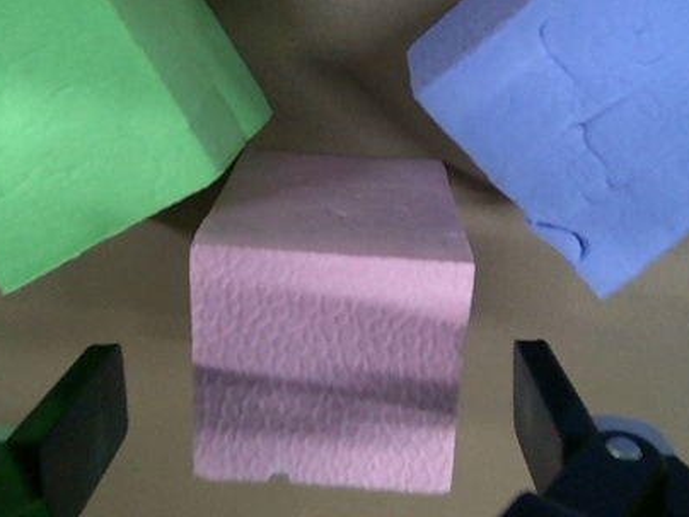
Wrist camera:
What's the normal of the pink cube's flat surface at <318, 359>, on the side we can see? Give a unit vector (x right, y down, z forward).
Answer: x=-0.05, y=0.44, z=-0.90
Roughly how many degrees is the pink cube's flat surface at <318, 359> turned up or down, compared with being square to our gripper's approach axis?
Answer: down by 7 degrees
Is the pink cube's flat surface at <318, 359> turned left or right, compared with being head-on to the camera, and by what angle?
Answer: left by 6 degrees
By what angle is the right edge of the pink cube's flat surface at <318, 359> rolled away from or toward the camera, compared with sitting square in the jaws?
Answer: toward by 2 degrees
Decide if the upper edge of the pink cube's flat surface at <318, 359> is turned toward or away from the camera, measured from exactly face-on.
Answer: toward
